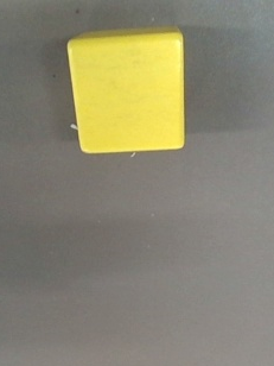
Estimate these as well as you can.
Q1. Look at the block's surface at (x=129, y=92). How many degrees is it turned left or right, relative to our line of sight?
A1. 4° left.

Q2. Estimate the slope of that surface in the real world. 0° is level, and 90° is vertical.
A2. 1°.

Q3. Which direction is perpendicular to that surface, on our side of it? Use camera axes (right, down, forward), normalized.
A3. [-0.06, 0.31, -0.95]

